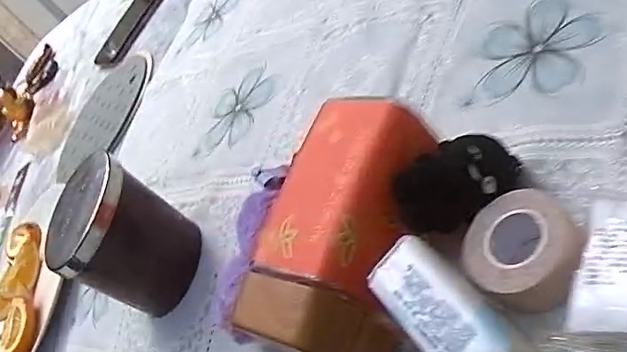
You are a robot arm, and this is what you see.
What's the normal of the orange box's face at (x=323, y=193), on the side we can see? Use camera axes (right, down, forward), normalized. (-0.61, -0.50, -0.62)
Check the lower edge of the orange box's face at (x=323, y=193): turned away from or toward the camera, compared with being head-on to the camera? Toward.
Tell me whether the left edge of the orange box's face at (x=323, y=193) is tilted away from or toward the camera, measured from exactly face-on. Away.
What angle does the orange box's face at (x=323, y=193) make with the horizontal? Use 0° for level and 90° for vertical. 1°.
